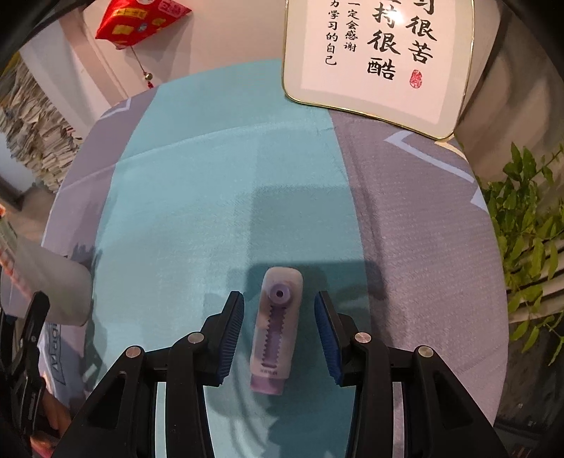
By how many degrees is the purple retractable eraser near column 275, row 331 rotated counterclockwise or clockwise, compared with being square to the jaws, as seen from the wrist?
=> 7 deg CW
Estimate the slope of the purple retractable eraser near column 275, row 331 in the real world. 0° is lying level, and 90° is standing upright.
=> 3 deg
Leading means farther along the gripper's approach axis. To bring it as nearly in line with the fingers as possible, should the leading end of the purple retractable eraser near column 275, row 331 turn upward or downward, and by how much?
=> Turn it 59 deg down
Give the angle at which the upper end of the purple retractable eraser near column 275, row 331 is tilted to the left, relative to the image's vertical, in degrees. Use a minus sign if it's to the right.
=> -7
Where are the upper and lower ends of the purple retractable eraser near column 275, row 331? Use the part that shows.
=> column 282, row 266 and column 268, row 394
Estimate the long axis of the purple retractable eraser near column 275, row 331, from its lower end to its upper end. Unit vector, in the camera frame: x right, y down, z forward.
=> [0.11, -0.94, 0.33]
